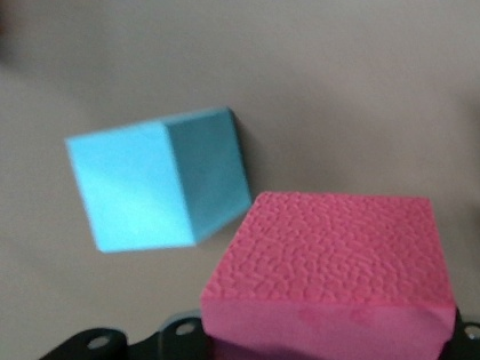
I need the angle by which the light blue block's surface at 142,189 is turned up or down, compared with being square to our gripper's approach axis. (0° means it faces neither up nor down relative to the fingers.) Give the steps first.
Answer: Normal (right, down, forward): x=-0.46, y=0.29, z=-0.84
Fingers: x=0.28, y=-0.18, z=0.94
Result: Down by 6 degrees
